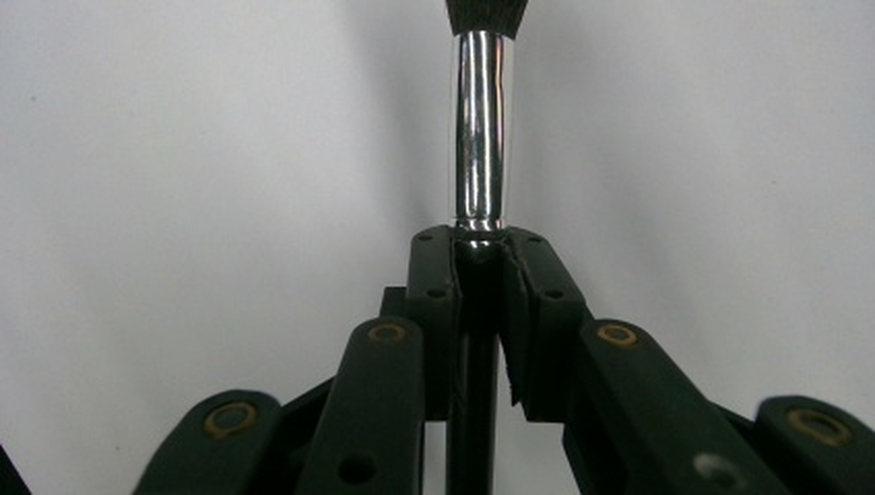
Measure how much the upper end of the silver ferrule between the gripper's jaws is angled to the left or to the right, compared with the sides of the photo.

Right by 2°

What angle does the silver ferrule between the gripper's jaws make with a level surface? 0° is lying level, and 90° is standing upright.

10°

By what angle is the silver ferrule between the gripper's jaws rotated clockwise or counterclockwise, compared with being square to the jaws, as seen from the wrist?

CW by 1°

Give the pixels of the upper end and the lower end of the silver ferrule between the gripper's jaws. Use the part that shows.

484,31 and 476,246

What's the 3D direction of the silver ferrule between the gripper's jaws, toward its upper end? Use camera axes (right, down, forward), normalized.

[0.02, -0.98, -0.22]

